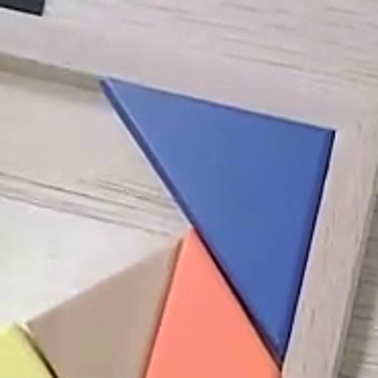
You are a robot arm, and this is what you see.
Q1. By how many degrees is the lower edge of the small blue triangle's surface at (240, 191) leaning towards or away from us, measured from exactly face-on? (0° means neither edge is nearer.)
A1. 23° towards

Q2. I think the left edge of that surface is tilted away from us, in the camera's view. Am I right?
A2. Yes

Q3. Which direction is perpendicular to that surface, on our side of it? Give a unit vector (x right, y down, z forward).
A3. x=-0.20, y=-0.38, z=-0.90

